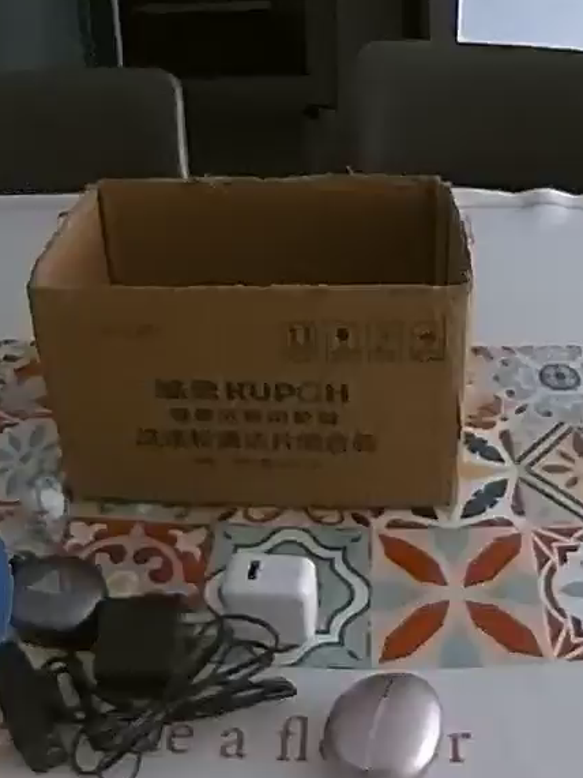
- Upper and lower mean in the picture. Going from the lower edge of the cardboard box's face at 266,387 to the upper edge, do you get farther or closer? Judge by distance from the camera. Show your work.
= Normal (right, down, forward): x=-0.09, y=0.61, z=-0.79
Result: closer
